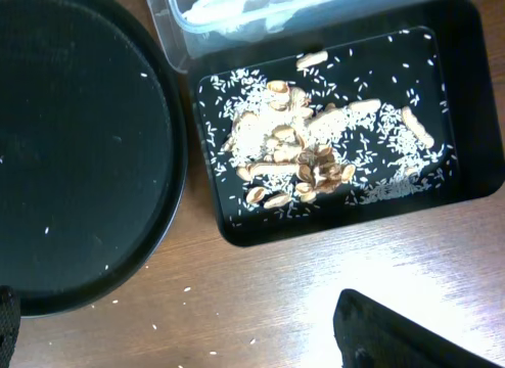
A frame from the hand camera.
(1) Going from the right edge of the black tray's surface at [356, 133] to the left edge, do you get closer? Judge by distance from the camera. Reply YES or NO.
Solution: YES
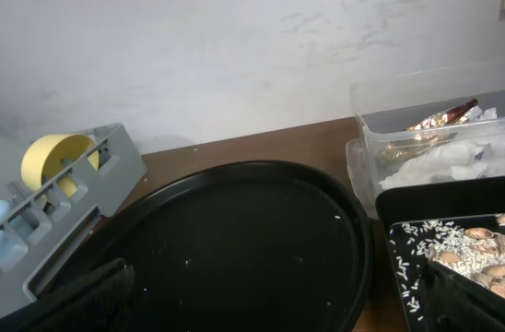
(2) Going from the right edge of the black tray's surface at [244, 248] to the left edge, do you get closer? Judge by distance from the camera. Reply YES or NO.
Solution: NO
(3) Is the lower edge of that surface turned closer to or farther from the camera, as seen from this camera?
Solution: Closer to the camera
